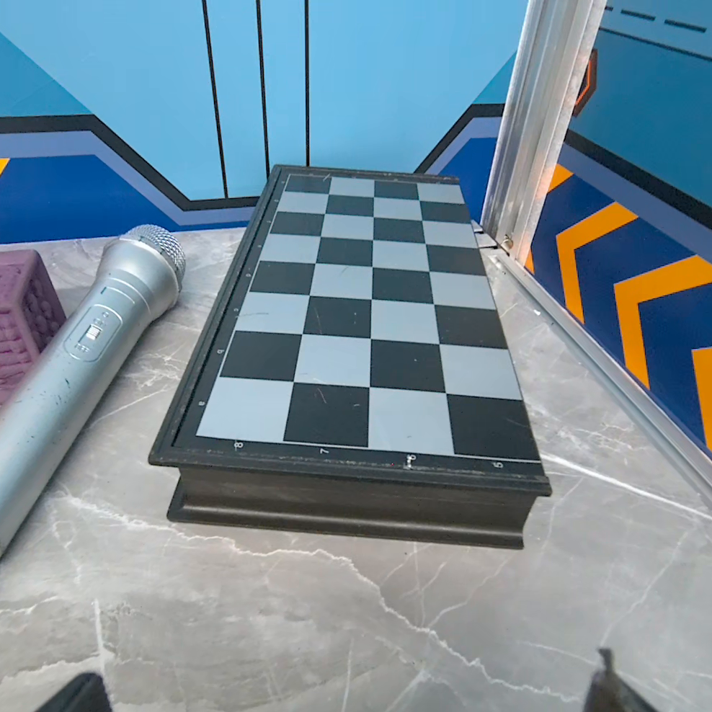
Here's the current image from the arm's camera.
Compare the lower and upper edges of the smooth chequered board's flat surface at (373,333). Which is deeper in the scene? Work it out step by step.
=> Normal (right, down, forward): (0.06, -0.79, -0.60)
Result: upper
